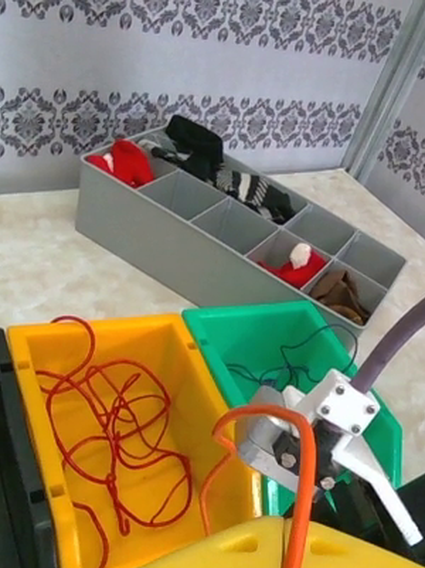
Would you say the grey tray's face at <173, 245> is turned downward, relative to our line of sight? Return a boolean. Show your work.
Normal (right, down, forward): x=-0.53, y=0.44, z=-0.72
Result: true
